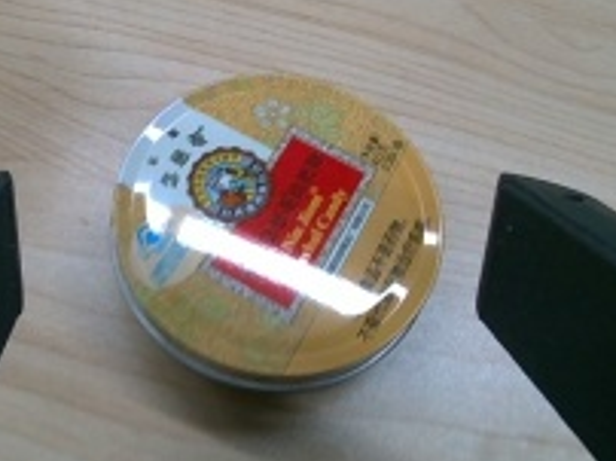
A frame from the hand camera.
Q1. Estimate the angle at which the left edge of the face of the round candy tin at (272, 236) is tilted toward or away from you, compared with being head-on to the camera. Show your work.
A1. Normal (right, down, forward): [0.16, -0.38, -0.91]
Result: Toward by 7 degrees

